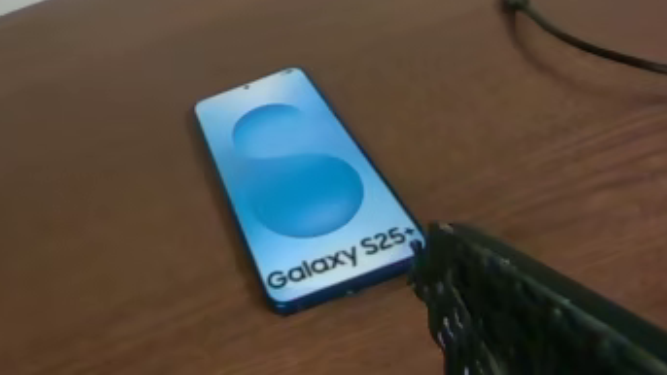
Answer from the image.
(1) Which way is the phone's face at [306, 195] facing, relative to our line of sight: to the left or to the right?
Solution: To the left
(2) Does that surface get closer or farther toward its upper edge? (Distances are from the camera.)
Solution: Farther
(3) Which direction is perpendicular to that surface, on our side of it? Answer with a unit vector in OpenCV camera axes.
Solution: x=-0.13, y=-0.69, z=-0.71
